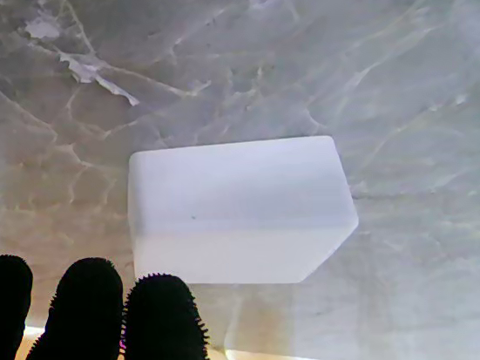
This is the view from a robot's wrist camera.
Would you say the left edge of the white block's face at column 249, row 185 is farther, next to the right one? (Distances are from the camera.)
nope
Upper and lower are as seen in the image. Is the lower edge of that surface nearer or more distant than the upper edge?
nearer
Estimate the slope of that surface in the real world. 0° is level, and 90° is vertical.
86 degrees
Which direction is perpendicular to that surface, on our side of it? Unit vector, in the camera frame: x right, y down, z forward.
(0.21, -0.41, -0.89)
